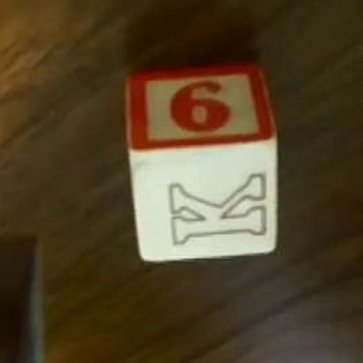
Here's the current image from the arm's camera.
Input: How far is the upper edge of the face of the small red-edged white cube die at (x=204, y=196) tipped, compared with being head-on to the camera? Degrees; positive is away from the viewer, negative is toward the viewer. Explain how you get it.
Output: Normal (right, down, forward): [0.08, 0.64, -0.76]
Result: -41
